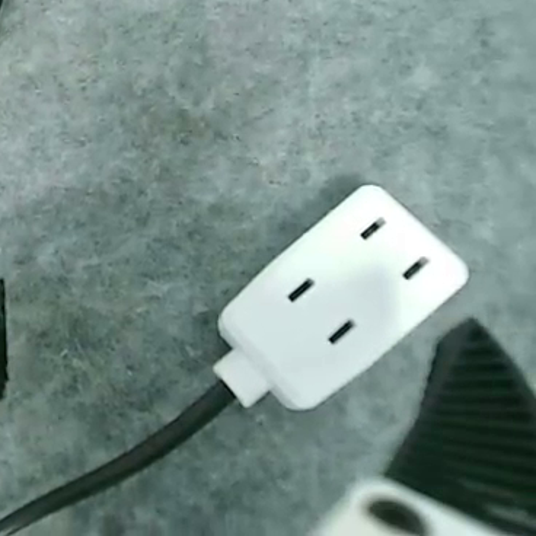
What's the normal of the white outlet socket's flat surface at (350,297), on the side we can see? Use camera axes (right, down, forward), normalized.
[0.09, -0.19, -0.98]

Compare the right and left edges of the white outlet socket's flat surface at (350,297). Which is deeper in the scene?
Right.

